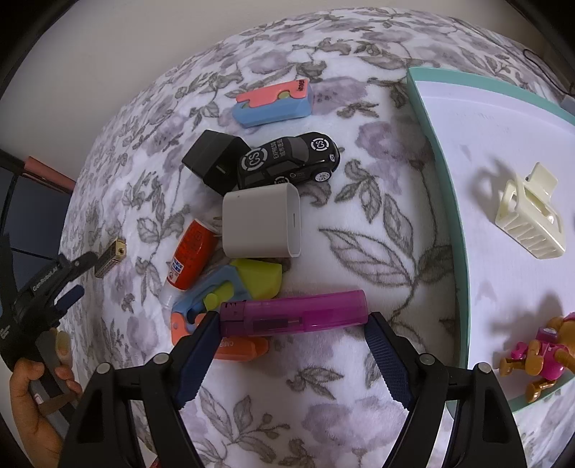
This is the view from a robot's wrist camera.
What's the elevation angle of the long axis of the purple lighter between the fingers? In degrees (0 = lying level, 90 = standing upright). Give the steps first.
Ends: right 368,305; left 219,321
Axis, left to right (right, down, forward): [1.00, -0.10, 0.01]
Up: [-0.34, -0.26, -0.90]
Result: 19°.
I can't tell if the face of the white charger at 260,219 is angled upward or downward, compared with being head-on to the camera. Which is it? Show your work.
Normal (right, down, forward): [-0.32, -0.10, -0.94]
Result: Up.
